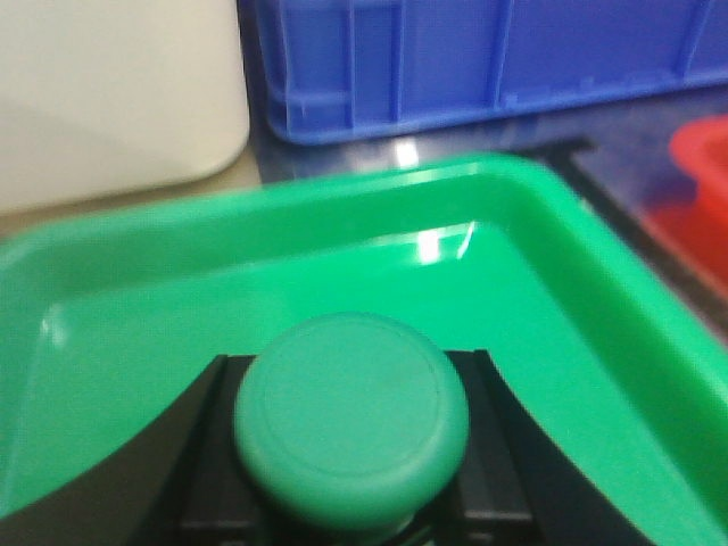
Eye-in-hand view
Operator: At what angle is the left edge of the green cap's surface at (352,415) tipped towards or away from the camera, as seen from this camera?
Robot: Away from the camera by 2 degrees
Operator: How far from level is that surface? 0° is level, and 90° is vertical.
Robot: 0 degrees
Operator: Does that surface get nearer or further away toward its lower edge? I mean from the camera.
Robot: Nearer
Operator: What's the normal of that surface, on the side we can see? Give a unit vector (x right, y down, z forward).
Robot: (-0.02, -0.73, -0.68)
